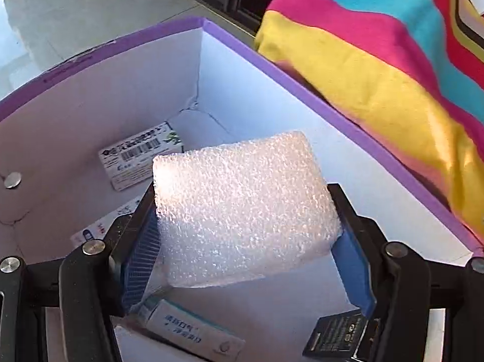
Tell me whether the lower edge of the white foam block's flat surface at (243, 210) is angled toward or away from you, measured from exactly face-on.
Toward me.
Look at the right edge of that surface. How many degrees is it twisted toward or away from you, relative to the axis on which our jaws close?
0°.
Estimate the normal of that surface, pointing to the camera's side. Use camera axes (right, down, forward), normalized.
x=0.01, y=-0.40, z=-0.92
